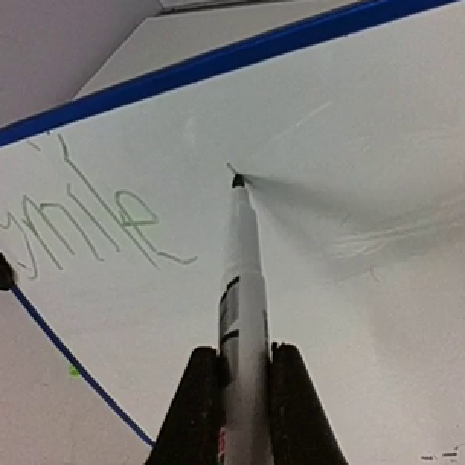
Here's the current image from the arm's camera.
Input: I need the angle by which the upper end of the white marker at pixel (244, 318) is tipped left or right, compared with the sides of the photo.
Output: left by 1 degree
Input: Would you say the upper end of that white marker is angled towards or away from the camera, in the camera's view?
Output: away
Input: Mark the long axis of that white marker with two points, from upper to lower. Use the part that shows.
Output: (242, 173) and (246, 464)
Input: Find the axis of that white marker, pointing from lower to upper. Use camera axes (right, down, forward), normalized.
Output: x=0.01, y=-0.54, z=0.84
